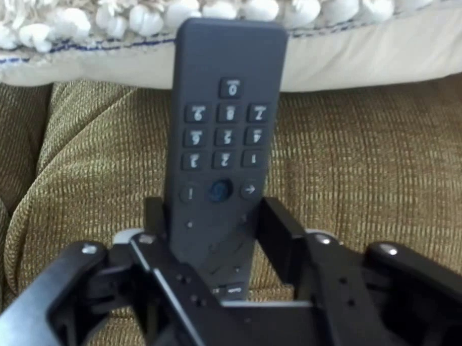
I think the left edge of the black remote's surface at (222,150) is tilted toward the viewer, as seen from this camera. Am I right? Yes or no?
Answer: Yes
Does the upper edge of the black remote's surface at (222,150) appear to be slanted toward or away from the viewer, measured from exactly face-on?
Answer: Toward the viewer
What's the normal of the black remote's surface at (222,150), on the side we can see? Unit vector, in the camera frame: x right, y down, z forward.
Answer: (0.39, 0.27, -0.88)
